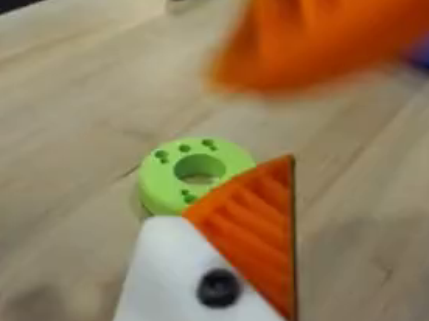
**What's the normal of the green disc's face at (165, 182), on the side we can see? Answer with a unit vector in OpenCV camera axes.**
[-0.01, -0.80, -0.60]

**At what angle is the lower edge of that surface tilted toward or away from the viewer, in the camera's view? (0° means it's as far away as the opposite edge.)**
Toward by 51°

